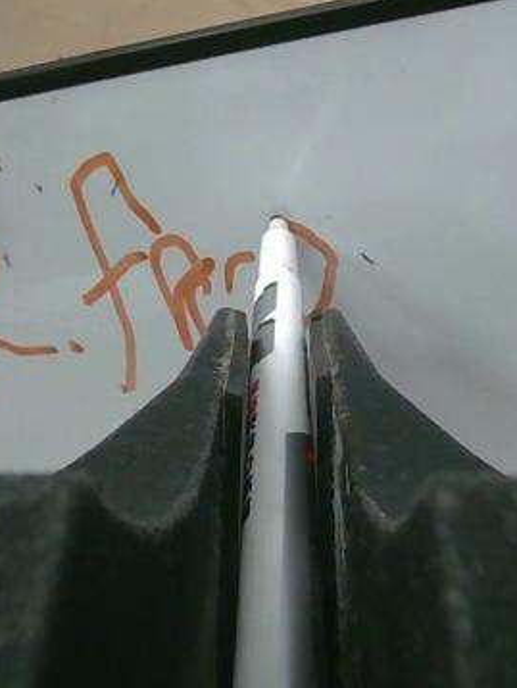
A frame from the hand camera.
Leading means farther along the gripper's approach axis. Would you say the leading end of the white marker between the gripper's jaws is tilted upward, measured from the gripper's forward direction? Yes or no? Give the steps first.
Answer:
Ends: upper (x=278, y=218); lower (x=278, y=687)
Axis, lower to upper (right, down, forward): [0.02, -0.47, 0.88]
Fingers: [0.02, -0.81, 0.59]
Result: no
